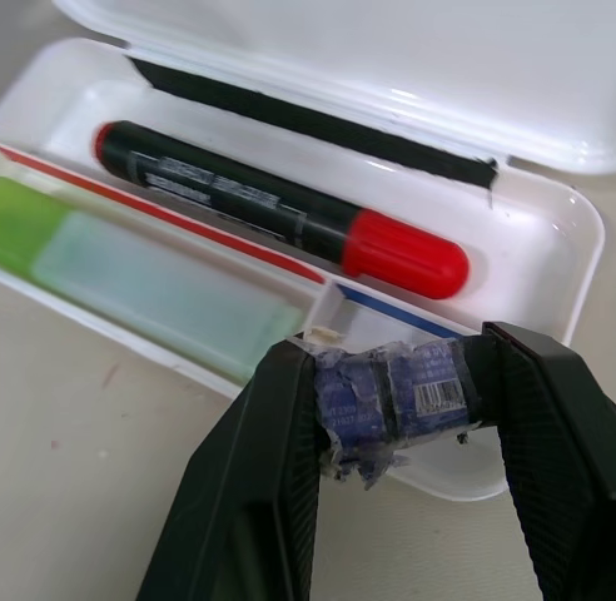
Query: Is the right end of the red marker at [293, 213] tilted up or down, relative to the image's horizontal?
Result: Down
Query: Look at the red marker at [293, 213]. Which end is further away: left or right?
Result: Left
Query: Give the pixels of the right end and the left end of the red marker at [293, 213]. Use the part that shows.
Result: [466, 281] and [94, 134]
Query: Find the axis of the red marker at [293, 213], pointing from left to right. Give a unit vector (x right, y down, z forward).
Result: x=0.87, y=0.38, z=-0.30
